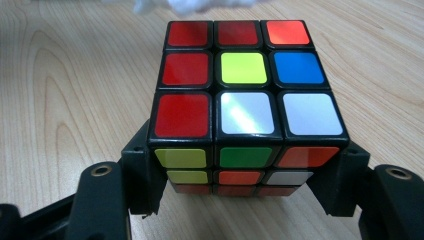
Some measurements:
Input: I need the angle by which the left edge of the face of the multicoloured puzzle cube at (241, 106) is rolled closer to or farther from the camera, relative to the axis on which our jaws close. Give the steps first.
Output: Normal (right, down, forward): [0.00, -0.53, -0.85]
Line between the fingertips: [1.00, 0.01, 0.01]
Result: 1° farther
